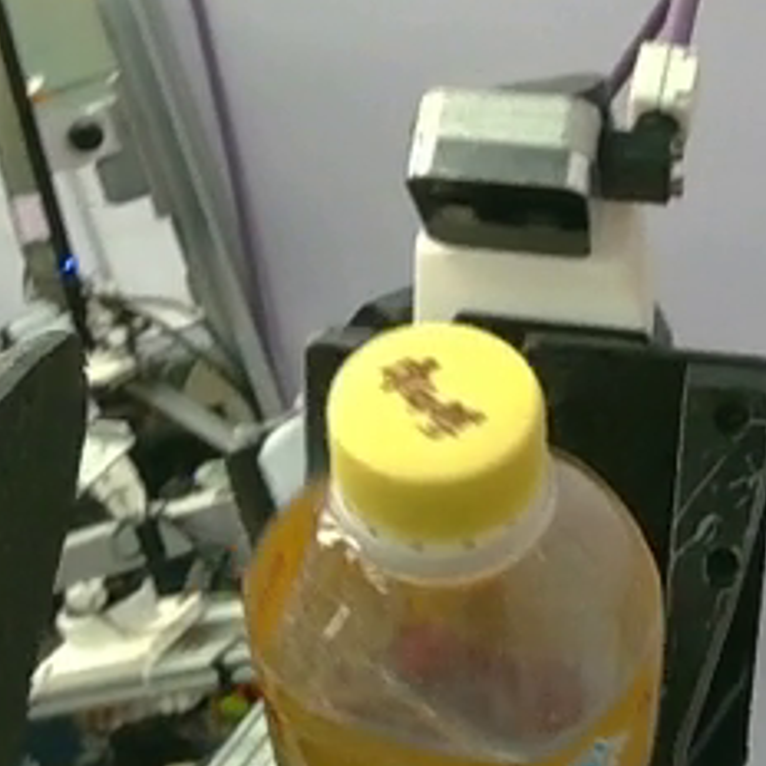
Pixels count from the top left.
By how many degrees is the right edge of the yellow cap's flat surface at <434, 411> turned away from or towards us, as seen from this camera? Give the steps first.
Normal (right, down, forward): [-0.11, -0.65, -0.75]
Result: 6 degrees towards us.

